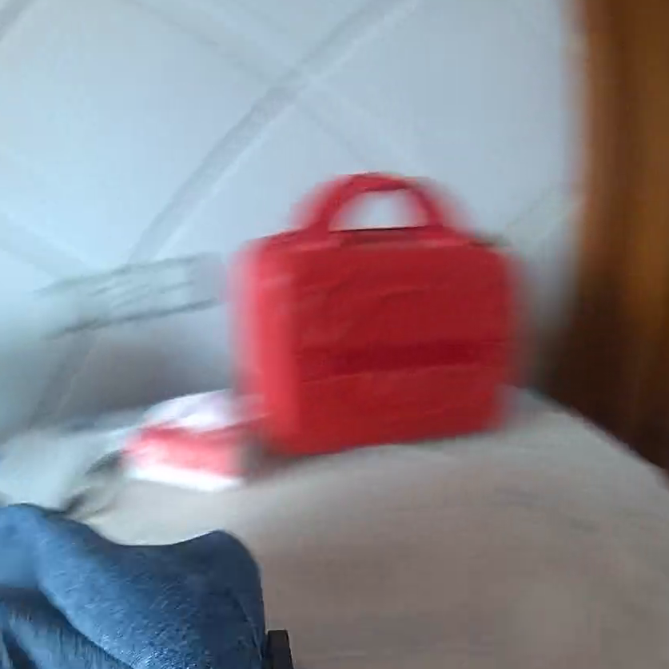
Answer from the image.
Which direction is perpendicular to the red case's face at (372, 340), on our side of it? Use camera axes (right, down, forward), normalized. [0.27, 0.31, -0.91]
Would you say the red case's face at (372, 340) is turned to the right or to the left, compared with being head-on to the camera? right
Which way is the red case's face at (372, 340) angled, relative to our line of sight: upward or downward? down
